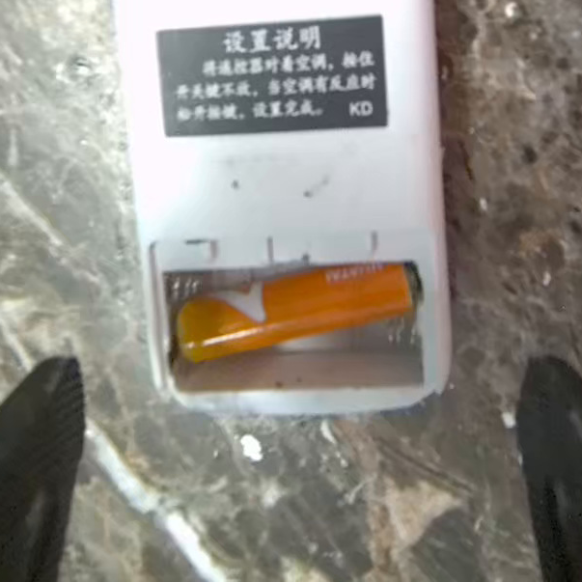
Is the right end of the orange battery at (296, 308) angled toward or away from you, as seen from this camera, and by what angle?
Toward me by 9°
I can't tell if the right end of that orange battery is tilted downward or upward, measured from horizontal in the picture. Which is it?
Upward
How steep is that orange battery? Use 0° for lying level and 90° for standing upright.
2°
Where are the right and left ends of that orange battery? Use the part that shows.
(414, 283) and (176, 334)
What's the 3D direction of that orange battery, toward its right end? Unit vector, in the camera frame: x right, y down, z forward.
(0.97, -0.18, -0.16)
